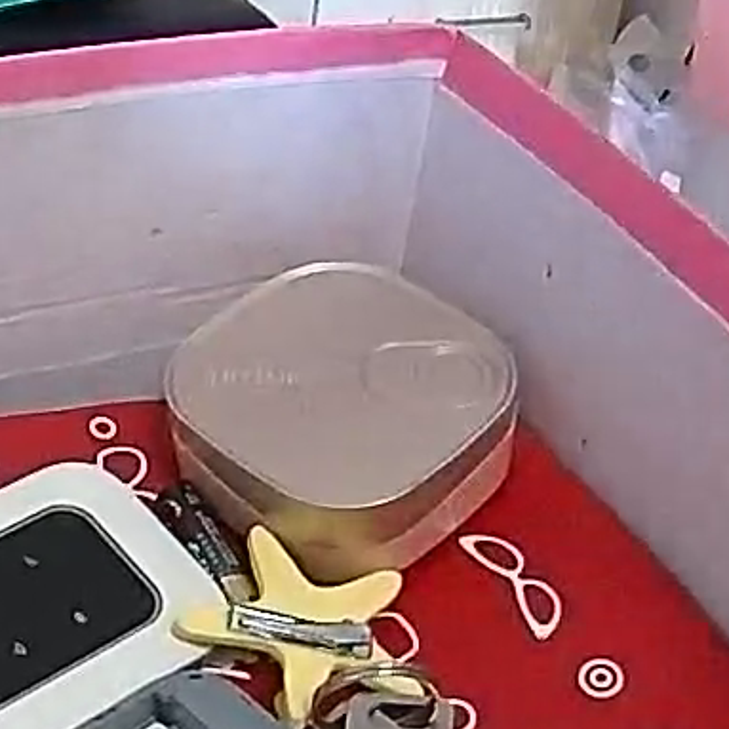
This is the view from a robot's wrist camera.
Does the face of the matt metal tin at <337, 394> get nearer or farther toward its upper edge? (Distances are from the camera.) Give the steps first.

Normal (right, down, forward): (0.04, -0.70, -0.71)
Result: farther

